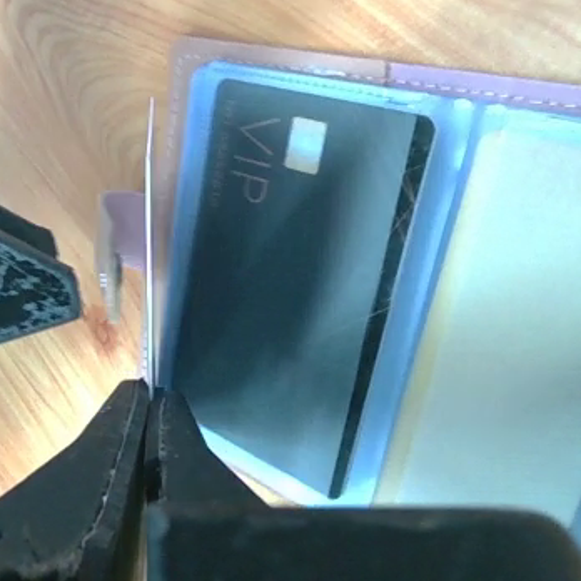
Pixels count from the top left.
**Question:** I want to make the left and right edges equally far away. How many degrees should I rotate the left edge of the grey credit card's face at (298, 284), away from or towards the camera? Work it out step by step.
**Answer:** Normal (right, down, forward): x=-0.52, y=0.13, z=-0.85
Result: turn it 31 deg towards the camera

